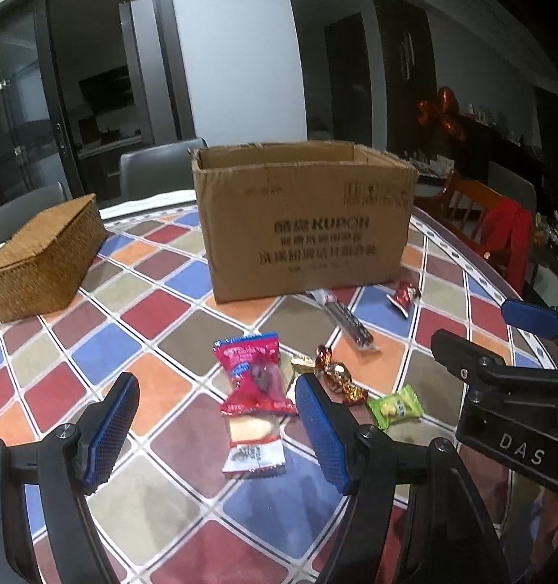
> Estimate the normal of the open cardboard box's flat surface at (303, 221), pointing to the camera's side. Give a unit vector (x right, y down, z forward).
[0.20, 0.63, -0.75]
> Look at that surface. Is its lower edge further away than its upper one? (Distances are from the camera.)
Yes.
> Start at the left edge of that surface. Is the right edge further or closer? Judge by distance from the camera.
Further.
